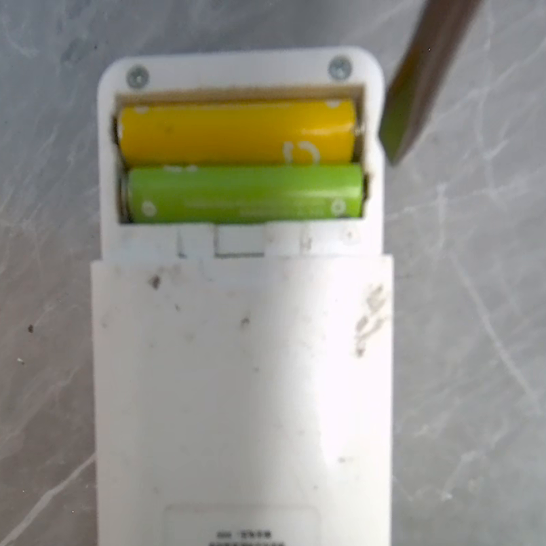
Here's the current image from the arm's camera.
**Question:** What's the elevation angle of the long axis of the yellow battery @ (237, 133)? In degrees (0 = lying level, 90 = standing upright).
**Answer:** 20 degrees

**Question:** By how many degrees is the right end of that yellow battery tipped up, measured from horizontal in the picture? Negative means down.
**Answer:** 0

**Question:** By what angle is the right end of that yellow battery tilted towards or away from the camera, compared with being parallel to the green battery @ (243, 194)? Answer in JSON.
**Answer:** {"direction": "towards", "degrees": 1}

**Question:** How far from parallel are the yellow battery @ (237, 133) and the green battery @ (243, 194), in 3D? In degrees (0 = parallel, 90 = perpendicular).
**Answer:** 2 degrees

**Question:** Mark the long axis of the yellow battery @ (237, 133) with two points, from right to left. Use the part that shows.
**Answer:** (356, 132) and (117, 133)

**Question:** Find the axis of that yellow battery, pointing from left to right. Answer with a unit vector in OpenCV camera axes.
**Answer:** [1.00, 0.02, -0.02]

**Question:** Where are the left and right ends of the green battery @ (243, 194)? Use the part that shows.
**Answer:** (124, 197) and (363, 192)

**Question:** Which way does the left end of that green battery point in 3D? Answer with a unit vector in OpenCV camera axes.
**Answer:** [-1.00, 0.00, 0.01]

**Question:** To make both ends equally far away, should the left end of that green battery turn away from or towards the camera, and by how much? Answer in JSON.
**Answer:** {"turn": "towards", "degrees": 4}

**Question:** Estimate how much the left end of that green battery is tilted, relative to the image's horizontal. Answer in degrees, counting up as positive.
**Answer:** -1

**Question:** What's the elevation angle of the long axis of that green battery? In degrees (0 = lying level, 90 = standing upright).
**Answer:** 20 degrees

